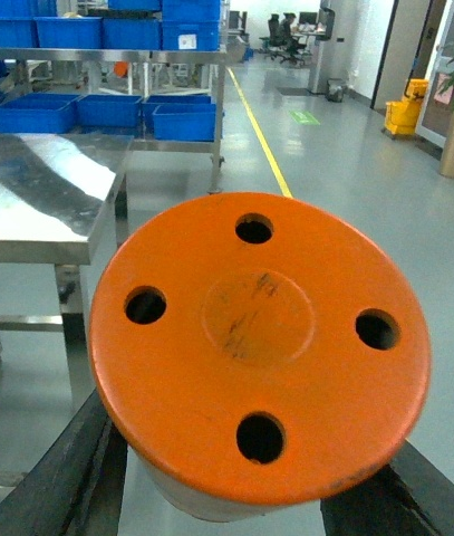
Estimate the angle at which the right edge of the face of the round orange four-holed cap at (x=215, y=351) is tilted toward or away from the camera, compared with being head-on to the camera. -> away by 4°
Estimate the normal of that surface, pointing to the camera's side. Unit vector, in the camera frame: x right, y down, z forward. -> x=0.09, y=-0.17, z=-0.98
